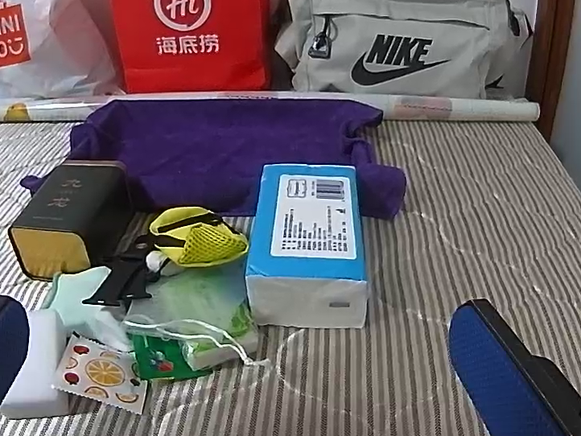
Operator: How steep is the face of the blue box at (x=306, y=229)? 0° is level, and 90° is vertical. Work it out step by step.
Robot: Normal (right, down, forward): [0.00, -0.79, -0.61]
Up: [0.00, -0.79, -0.61]
Result: 0°.
